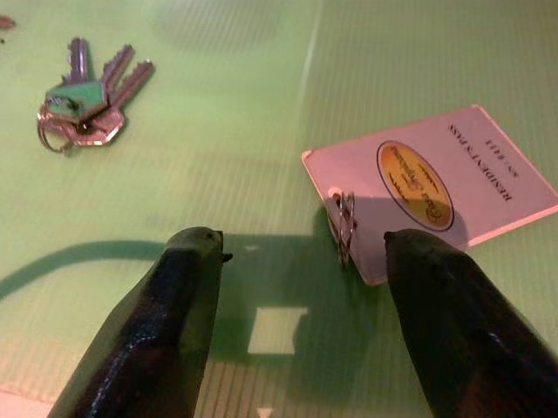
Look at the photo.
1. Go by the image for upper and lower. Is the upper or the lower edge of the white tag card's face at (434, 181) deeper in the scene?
Upper.
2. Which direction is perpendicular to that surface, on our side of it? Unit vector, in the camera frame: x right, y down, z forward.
(0.07, -0.48, -0.87)
